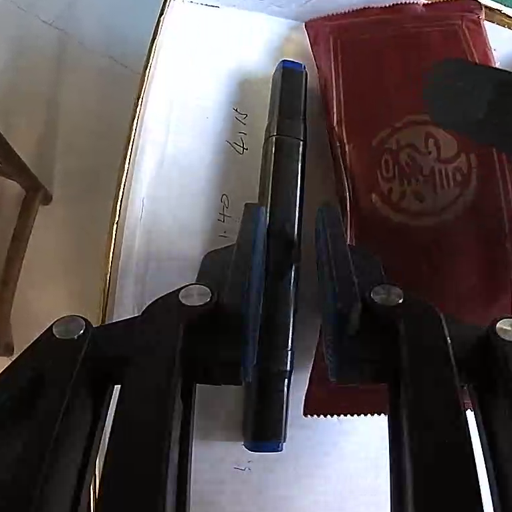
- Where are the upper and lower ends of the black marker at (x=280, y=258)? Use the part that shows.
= (x=291, y=60) and (x=268, y=452)
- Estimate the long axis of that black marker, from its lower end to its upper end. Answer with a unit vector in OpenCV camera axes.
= [0.08, -0.98, 0.20]
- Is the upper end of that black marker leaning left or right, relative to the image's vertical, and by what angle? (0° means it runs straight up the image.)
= right by 3°
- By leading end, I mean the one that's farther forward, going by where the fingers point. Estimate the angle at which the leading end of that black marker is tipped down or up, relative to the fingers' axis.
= up by 43°
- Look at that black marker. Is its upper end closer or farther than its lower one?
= farther
